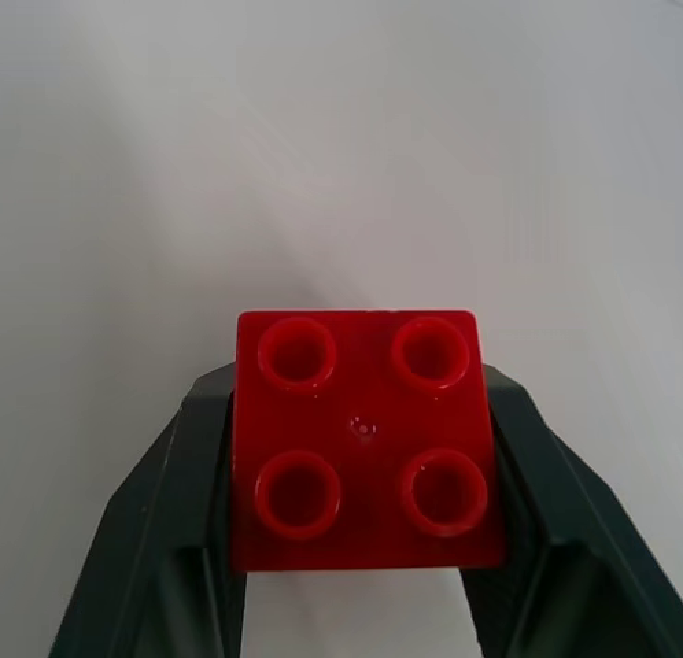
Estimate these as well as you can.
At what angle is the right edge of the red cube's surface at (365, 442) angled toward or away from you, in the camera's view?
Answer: 6 deg away
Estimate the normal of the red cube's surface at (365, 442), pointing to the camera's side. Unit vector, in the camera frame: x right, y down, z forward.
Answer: (0.07, -0.28, -0.96)
